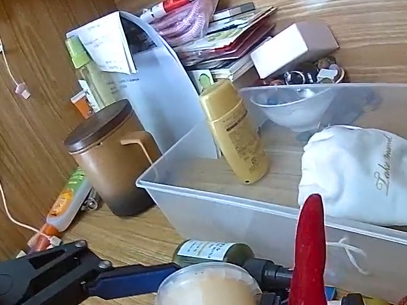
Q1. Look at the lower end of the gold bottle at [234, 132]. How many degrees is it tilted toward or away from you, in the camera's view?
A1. away from me by 23°

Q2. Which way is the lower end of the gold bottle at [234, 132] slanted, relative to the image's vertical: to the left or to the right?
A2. to the right

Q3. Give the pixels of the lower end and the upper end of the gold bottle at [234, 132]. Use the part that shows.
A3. [258, 180] and [210, 83]

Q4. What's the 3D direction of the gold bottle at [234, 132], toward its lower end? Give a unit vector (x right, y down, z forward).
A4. x=0.46, y=0.79, z=0.39

